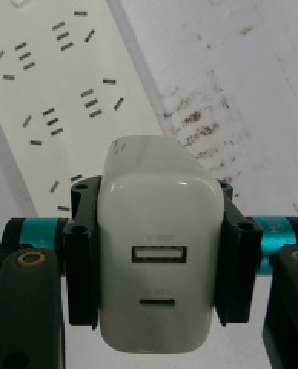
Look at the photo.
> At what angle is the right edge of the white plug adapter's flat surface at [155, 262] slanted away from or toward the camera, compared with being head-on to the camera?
Away by 6 degrees.
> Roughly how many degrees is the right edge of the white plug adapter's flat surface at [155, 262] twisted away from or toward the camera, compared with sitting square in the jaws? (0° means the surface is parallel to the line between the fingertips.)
Toward by 2 degrees.
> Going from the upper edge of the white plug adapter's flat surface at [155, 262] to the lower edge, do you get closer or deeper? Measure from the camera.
Deeper.
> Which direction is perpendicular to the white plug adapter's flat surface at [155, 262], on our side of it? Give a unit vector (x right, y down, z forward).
(0.08, 0.27, -0.96)
